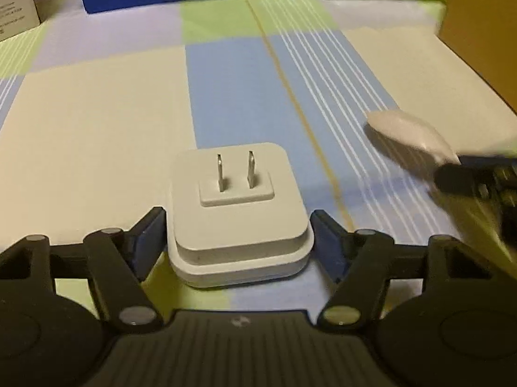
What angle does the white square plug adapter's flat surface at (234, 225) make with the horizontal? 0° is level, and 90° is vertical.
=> 3 deg.
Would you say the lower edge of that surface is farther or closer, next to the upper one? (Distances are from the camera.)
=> Closer.
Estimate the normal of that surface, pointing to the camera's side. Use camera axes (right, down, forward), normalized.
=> x=0.04, y=-0.60, z=-0.80
